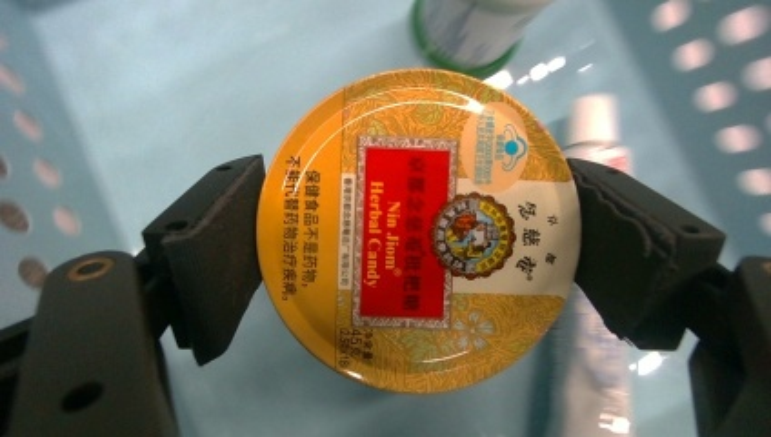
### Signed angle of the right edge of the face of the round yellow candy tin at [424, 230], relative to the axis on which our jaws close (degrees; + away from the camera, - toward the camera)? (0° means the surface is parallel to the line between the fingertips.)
1

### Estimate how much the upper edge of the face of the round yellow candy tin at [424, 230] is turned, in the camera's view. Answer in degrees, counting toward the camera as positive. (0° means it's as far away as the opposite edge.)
3

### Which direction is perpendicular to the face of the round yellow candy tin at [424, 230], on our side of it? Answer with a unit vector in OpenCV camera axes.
(0.02, 0.02, -1.00)

